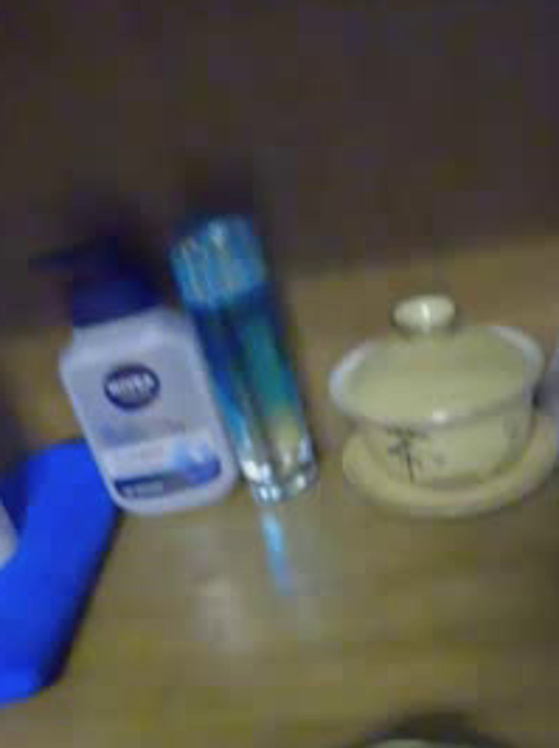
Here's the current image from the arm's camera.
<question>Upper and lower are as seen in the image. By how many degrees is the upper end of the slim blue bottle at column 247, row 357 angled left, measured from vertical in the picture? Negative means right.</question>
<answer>17</answer>
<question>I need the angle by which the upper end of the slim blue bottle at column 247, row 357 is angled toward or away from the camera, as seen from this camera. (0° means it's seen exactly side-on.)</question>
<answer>31 deg toward the camera</answer>
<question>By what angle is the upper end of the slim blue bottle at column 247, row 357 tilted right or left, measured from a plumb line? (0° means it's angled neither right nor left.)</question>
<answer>1 deg right</answer>
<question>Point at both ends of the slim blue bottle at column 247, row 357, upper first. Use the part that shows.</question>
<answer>column 205, row 219 and column 288, row 497</answer>
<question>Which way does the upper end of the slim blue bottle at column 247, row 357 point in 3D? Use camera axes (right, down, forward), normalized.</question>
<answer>x=-0.20, y=-0.83, z=-0.52</answer>
